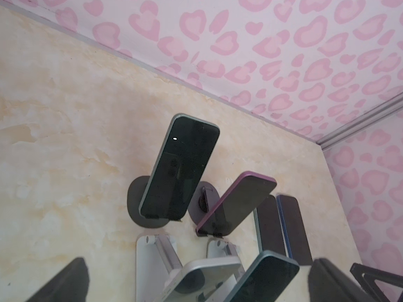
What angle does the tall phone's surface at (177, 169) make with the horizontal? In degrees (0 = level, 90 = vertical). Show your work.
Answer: Normal (right, down, forward): x=0.37, y=0.46, z=-0.81
Up: x=0.55, y=-0.44, z=-0.71
Result: 55°
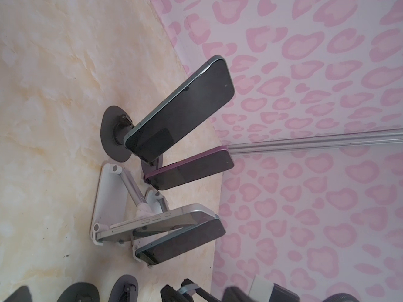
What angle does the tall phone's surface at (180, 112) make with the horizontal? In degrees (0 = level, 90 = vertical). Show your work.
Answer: Normal (right, down, forward): x=0.48, y=0.70, z=-0.52
Up: x=0.95, y=-0.05, z=-0.32
Result: 54°
